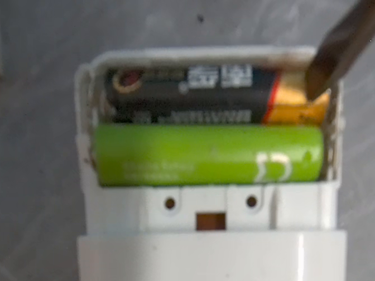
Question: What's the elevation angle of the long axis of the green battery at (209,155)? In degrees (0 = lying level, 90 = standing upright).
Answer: 8°

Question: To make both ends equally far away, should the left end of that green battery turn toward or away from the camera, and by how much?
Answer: 0°

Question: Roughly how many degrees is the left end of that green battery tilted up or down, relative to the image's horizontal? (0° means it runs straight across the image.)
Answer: 0°

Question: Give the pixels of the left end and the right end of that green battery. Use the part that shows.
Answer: (93,155) and (324,155)

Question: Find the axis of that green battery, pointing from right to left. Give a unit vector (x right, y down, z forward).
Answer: x=-1.00, y=0.02, z=0.05

